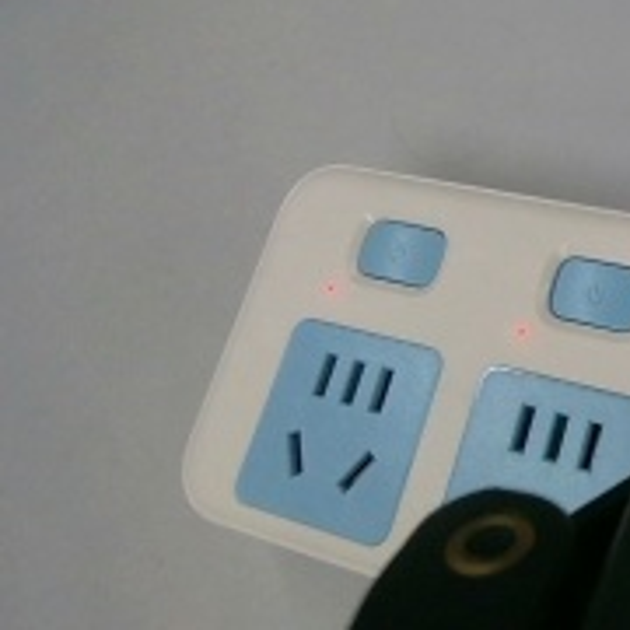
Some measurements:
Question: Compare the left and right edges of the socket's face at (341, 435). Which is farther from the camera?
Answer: Left

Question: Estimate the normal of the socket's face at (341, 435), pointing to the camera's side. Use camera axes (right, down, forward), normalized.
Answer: x=-0.66, y=-0.19, z=-0.73

